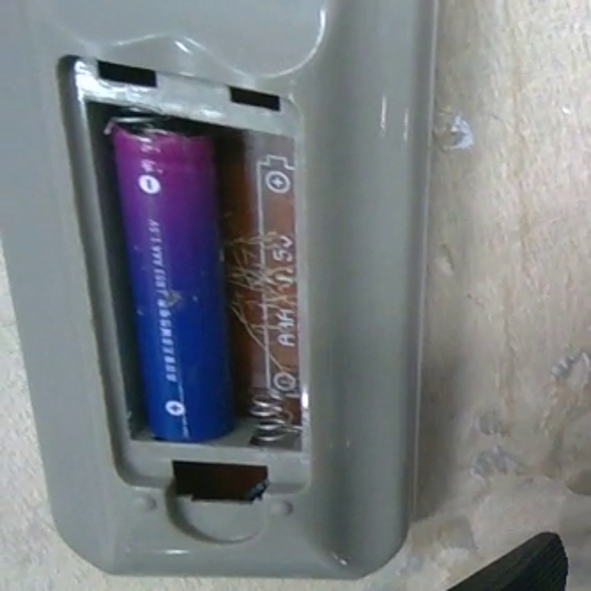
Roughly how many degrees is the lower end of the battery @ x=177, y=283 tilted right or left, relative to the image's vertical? Right by 5°.
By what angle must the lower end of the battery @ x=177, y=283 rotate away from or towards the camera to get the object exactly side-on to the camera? Turn it towards the camera by 19°.
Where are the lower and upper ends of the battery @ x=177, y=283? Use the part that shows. x=192, y=441 and x=161, y=115
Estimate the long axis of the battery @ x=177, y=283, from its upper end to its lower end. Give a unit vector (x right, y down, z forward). x=-0.01, y=0.95, z=0.32
